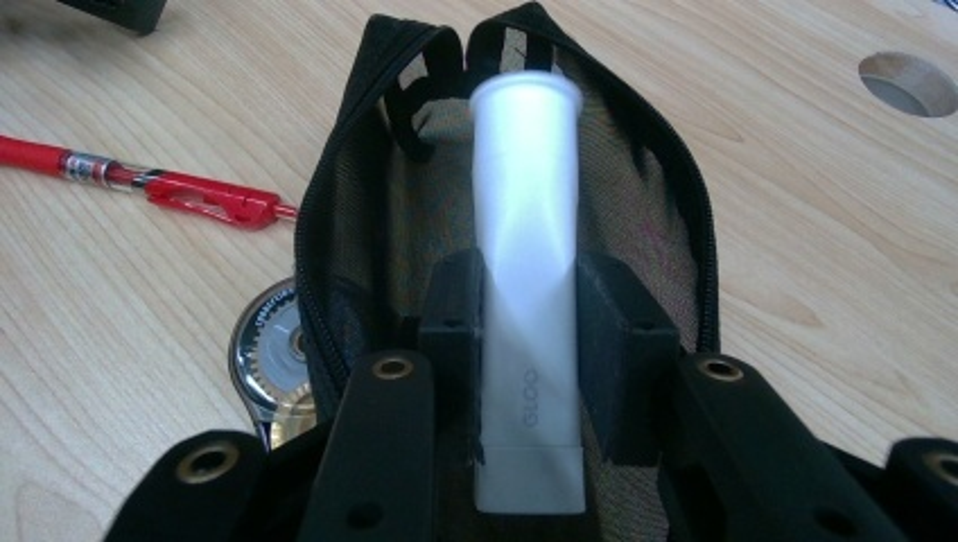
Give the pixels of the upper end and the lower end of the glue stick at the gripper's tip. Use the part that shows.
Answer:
(x=521, y=71) and (x=534, y=515)
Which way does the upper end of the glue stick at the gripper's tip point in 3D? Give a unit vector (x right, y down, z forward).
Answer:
[-0.01, -0.98, 0.18]
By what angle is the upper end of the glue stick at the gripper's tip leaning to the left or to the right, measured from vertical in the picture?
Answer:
2 degrees to the left.
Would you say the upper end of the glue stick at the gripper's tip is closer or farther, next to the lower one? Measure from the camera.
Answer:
Farther.
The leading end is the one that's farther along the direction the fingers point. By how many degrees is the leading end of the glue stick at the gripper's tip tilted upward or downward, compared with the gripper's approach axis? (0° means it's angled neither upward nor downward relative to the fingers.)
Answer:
61 degrees upward.
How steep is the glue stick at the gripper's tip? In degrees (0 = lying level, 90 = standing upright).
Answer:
18 degrees.
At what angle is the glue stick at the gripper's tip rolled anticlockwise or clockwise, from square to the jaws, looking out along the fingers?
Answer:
1 degree anticlockwise.
